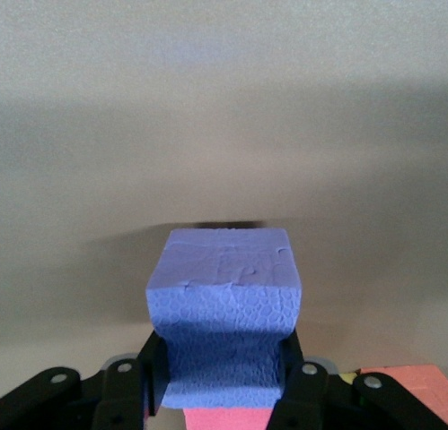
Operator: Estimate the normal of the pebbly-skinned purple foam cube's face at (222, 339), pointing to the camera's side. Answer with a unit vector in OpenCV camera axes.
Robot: x=-0.06, y=0.30, z=-0.95
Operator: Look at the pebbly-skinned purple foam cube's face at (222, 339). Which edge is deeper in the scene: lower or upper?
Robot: The lower edge
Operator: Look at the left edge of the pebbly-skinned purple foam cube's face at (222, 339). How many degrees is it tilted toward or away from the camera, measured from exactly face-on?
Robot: 4 degrees away from the camera
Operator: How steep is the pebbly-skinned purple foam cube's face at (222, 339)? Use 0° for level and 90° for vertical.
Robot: 9 degrees
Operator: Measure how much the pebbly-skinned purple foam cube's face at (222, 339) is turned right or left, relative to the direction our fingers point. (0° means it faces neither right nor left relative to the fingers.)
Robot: 0 degrees
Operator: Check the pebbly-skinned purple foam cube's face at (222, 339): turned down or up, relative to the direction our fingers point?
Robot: Down
